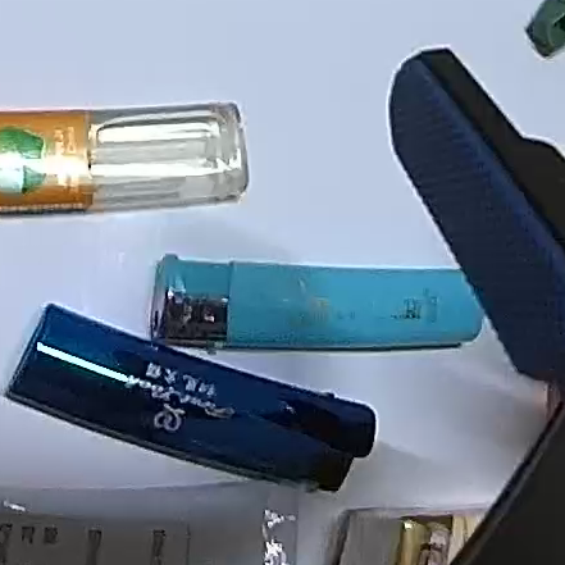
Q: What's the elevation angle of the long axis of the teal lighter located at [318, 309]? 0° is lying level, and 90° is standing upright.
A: 1°
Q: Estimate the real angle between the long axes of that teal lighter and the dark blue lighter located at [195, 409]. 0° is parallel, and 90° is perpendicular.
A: 17°
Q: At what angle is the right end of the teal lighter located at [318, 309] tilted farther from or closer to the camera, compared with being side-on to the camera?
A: 25° farther
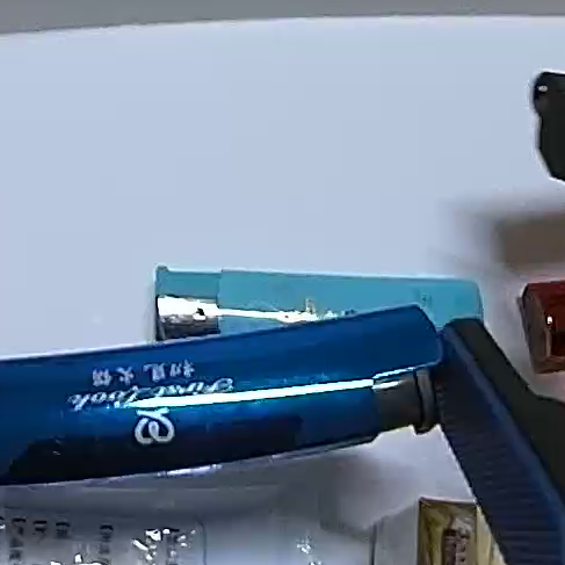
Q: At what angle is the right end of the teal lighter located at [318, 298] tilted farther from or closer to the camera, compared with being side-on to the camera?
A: 17° farther
